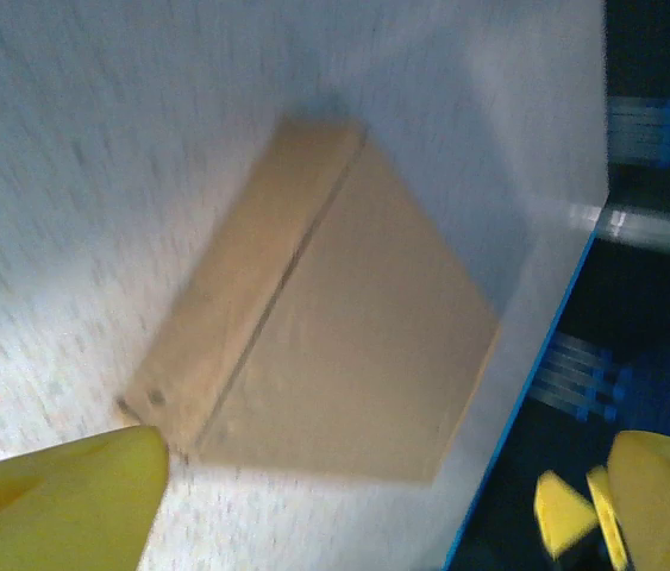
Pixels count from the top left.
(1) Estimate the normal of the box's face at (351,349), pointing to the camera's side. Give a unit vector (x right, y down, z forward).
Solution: [0.72, 0.28, -0.63]
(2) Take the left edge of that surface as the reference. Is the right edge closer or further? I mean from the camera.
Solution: further
